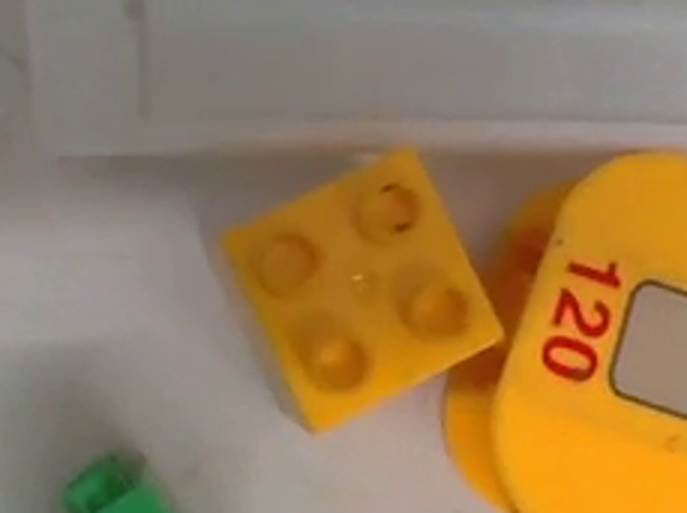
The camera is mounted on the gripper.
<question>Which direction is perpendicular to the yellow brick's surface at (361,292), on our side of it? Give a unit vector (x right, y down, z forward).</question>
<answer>[0.14, -0.06, -0.99]</answer>
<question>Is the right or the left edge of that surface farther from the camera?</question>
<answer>right</answer>
